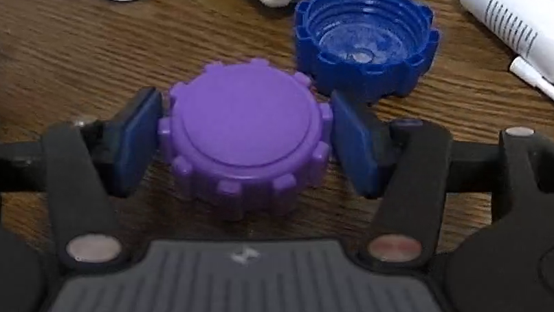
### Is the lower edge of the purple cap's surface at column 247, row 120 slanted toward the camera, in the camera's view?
yes

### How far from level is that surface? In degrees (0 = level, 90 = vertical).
4°

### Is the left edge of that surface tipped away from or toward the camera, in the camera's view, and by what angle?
0°

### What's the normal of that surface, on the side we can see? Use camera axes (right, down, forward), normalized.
(0.04, -0.52, -0.86)

